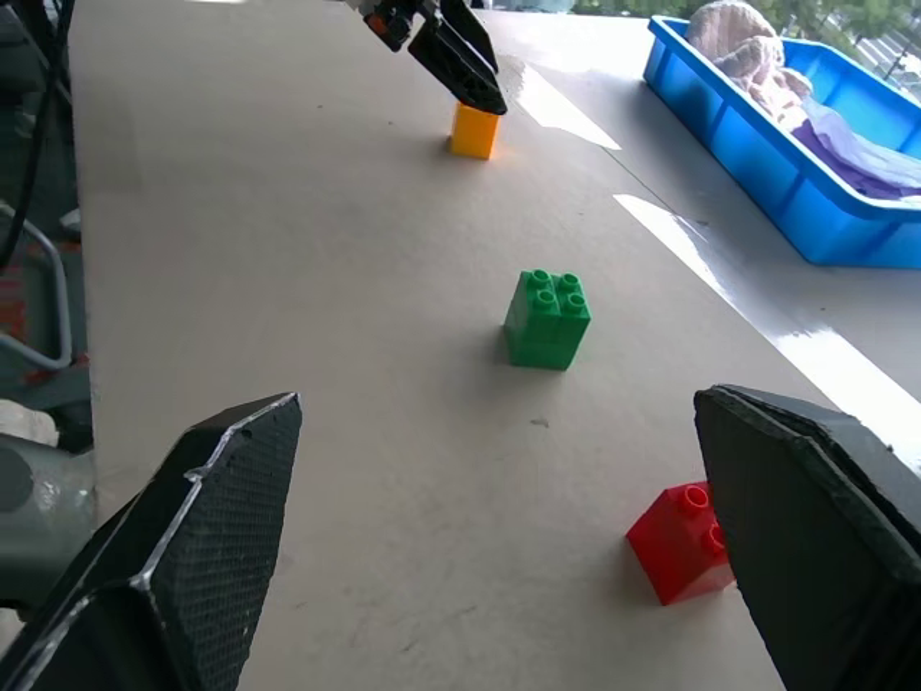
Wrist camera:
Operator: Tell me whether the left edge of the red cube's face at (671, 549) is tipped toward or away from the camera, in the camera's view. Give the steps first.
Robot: Normal (right, down, forward): (-0.92, 0.07, -0.38)
Result: Away
